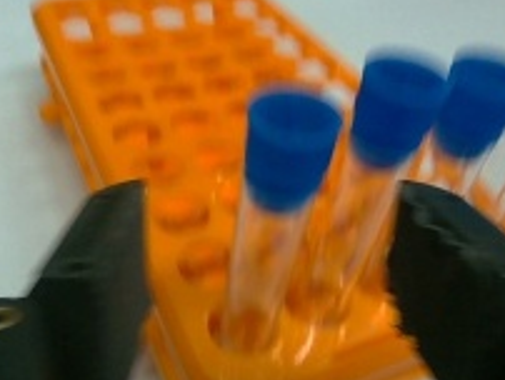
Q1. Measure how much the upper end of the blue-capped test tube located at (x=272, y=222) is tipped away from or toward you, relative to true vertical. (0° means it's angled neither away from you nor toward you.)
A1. Toward by 4 degrees.

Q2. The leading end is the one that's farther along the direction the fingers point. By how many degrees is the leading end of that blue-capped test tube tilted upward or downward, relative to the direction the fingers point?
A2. Down by 60 degrees.

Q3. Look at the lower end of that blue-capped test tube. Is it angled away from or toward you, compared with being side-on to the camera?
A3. Away.

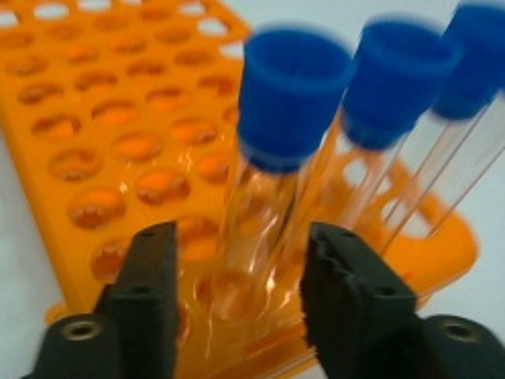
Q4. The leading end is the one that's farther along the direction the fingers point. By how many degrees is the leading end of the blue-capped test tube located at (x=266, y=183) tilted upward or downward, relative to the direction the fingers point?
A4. Down by 49 degrees.

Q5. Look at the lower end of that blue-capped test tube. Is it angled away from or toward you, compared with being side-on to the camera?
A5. Away.

